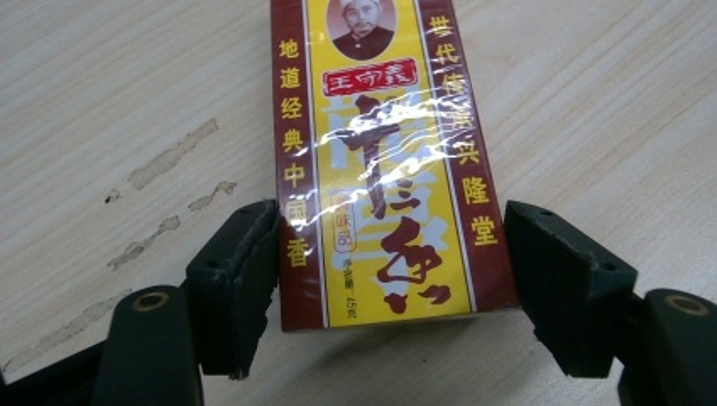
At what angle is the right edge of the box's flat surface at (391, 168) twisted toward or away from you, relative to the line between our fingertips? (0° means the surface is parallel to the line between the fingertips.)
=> 4 deg toward me
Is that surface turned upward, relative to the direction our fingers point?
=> yes
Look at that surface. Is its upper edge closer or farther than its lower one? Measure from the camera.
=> farther
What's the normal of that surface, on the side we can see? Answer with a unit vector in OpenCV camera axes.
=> (-0.08, -0.27, -0.96)
